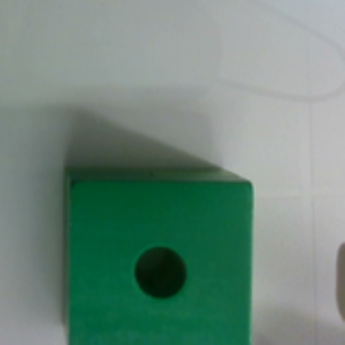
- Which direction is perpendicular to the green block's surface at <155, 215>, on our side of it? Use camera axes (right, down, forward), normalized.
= (0.22, 0.16, -0.96)
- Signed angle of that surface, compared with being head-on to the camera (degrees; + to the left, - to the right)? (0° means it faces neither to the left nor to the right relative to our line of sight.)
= -11
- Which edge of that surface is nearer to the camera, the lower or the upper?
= upper
